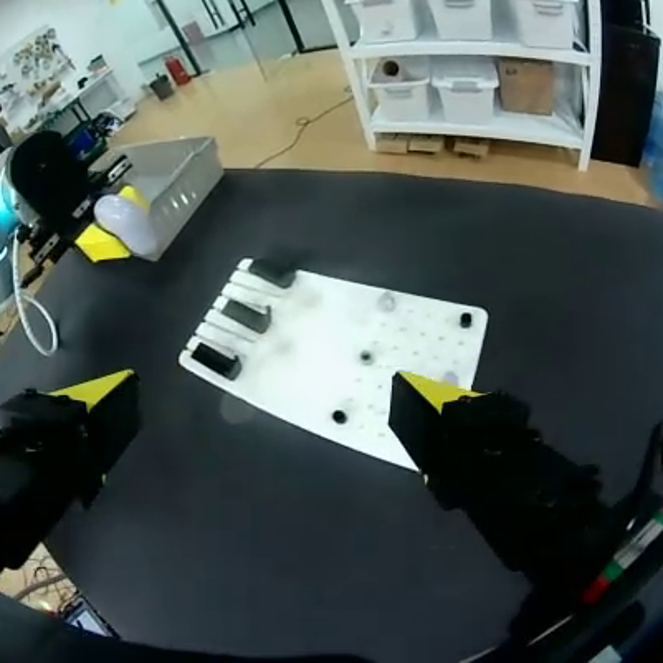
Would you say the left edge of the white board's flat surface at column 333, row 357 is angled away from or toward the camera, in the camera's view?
away from the camera
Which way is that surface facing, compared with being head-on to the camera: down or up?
up
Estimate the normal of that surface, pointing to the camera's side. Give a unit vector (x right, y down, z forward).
x=-0.23, y=-0.46, z=-0.86
